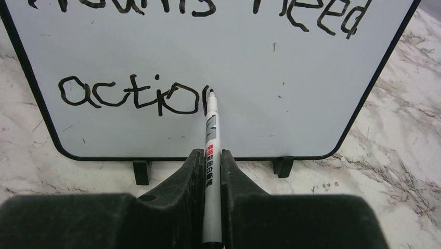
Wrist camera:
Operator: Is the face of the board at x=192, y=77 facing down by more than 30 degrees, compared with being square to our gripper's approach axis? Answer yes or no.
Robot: no
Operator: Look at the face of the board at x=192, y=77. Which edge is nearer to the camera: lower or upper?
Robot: upper
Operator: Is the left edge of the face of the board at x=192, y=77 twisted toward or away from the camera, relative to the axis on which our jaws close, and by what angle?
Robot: toward by 7 degrees
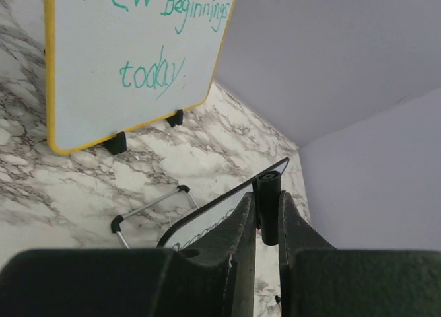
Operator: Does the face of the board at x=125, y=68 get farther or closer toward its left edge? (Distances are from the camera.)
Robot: closer
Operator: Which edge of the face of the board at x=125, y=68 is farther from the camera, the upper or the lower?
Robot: lower
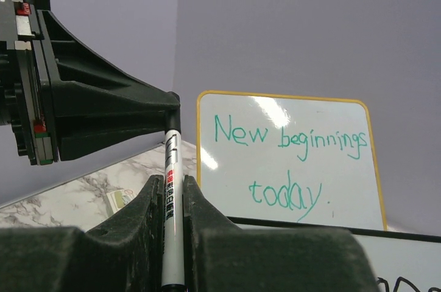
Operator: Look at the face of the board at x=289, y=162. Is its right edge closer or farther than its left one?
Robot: farther
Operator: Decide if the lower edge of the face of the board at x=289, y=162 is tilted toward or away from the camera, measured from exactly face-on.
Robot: toward
